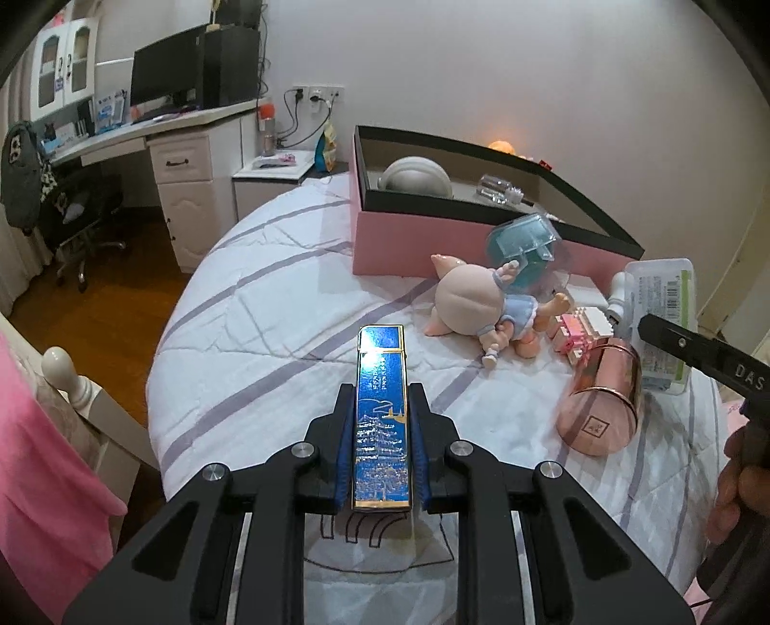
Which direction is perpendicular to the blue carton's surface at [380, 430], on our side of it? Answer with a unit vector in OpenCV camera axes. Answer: x=0.01, y=-0.74, z=-0.67
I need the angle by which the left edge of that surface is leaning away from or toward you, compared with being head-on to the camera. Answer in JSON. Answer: {"direction": "none", "degrees": 0}
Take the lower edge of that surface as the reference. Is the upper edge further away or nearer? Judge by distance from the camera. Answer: Further away
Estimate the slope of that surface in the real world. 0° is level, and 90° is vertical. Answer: 9°
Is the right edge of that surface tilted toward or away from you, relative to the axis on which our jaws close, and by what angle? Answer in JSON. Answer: {"direction": "toward", "degrees": 1}
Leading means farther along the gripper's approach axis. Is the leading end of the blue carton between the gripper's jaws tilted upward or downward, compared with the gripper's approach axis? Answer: Up
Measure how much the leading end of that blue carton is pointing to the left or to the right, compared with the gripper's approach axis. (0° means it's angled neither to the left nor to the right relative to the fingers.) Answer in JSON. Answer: {"direction": "right", "degrees": 2}
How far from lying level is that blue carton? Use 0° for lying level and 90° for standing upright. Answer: 2°
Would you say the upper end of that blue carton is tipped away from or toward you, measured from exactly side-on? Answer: Away
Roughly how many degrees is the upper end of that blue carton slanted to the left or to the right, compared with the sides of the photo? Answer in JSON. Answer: {"direction": "right", "degrees": 1}
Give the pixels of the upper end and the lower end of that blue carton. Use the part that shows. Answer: [384, 325] and [379, 511]
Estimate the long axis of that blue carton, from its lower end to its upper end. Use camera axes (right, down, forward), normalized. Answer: x=0.01, y=-0.67, z=0.74
